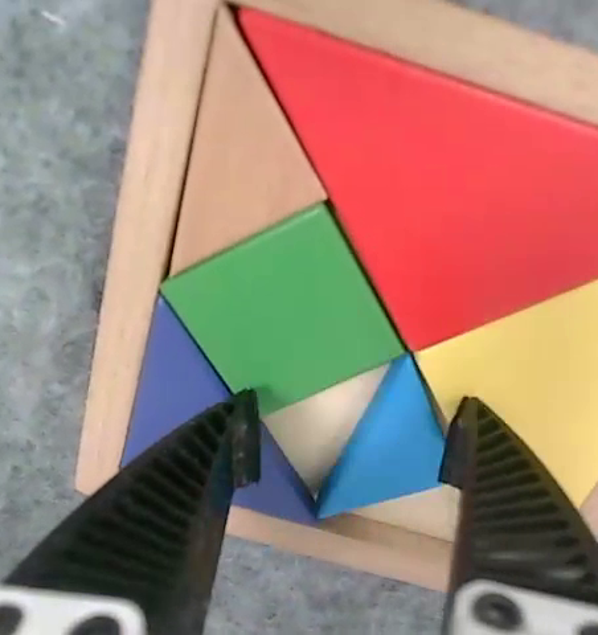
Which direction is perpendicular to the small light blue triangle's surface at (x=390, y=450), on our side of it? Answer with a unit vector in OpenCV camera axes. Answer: x=-0.08, y=0.44, z=-0.90
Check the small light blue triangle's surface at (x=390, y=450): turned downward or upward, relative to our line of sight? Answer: Down.
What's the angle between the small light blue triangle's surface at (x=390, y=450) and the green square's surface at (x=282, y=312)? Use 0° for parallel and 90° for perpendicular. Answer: 5 degrees.
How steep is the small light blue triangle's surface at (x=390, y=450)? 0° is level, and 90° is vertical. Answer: 7 degrees.
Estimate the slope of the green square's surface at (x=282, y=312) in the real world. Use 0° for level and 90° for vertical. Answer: 2 degrees.
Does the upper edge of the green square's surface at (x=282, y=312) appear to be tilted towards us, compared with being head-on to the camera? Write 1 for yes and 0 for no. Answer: 1
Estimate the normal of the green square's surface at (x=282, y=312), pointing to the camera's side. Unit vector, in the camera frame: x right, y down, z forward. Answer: x=-0.01, y=0.49, z=-0.87
